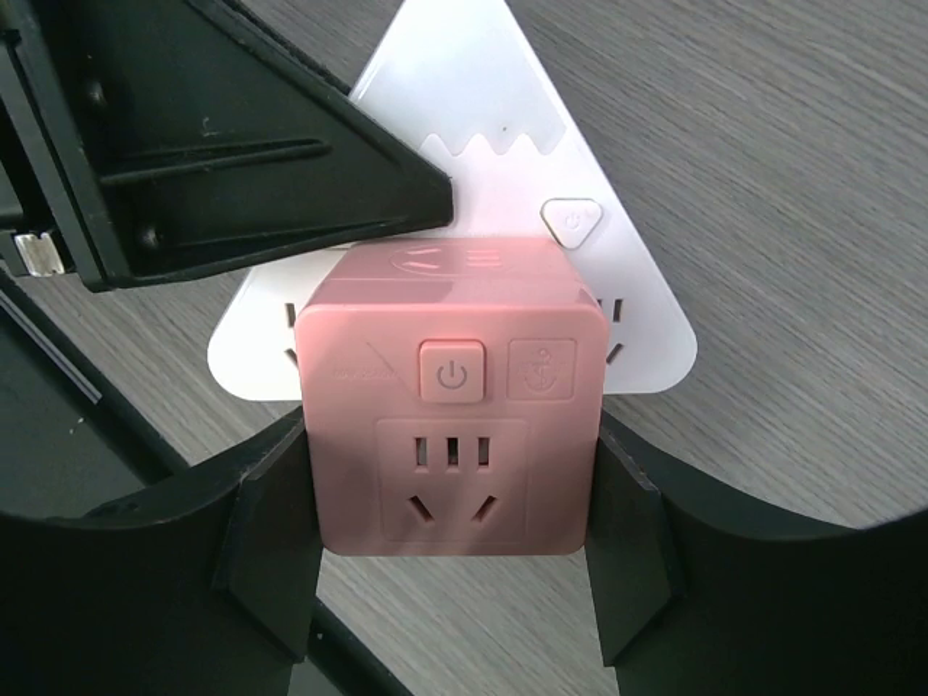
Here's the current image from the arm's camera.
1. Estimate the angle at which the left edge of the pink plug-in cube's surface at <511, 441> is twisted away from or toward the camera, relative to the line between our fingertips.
1 degree away
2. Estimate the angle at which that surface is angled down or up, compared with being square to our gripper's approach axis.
31 degrees up
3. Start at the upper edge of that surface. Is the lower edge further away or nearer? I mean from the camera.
further away
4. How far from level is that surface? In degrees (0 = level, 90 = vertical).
25 degrees
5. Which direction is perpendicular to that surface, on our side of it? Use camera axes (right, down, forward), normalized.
x=-0.02, y=0.32, z=-0.95
